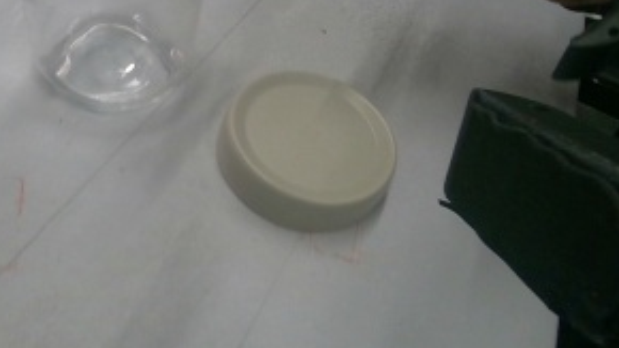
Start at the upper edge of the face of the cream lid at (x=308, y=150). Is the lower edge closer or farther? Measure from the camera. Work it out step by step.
Normal (right, down, forward): (0.33, -0.56, -0.76)
Result: Closer
